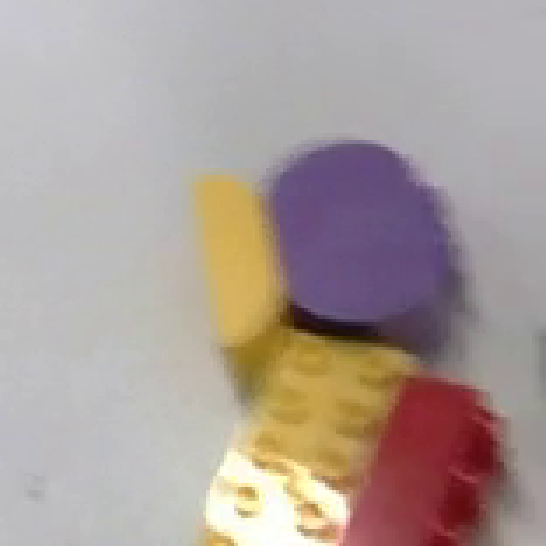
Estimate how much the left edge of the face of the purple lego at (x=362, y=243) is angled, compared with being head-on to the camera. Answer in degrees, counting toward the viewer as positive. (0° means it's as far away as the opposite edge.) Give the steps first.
Normal (right, down, forward): x=-0.15, y=-0.54, z=-0.83
Result: -8
